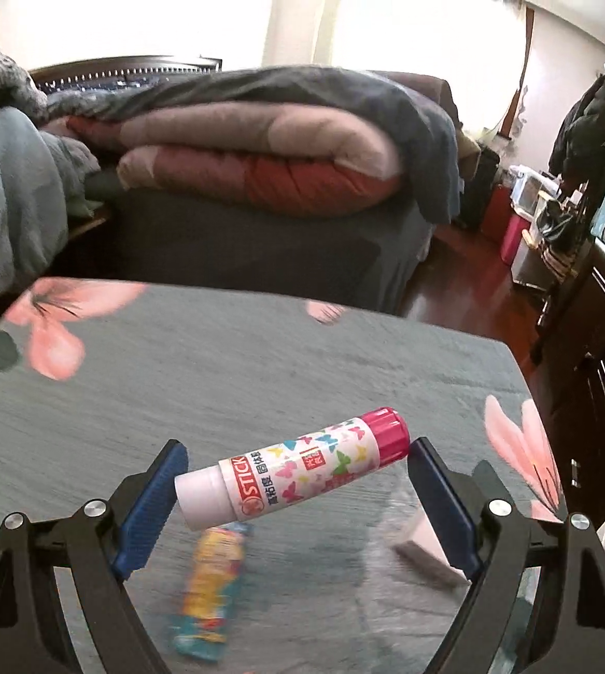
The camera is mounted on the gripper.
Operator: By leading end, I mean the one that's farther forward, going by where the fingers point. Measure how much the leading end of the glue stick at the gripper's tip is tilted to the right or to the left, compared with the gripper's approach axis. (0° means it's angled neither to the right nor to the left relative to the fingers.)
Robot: 71° right
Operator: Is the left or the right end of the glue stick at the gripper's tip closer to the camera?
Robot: left
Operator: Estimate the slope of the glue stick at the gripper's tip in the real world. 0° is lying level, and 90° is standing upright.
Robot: 7°
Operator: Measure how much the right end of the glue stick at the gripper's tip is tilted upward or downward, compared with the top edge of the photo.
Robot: 20° up
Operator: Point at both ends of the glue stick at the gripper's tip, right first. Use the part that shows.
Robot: <407, 426> and <179, 507>
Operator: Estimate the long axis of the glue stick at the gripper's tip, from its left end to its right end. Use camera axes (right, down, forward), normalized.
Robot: x=0.92, y=-0.24, z=0.30
